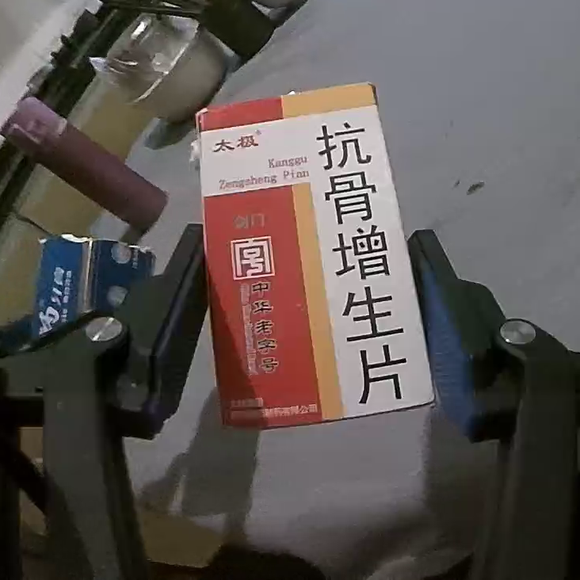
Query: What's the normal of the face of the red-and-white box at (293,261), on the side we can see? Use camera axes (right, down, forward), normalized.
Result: [-0.14, -0.20, -0.97]
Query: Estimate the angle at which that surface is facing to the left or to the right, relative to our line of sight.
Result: 8° to the left
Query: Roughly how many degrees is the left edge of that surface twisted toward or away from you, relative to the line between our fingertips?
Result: 7° away from me
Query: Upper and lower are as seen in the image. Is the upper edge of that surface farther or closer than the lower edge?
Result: farther
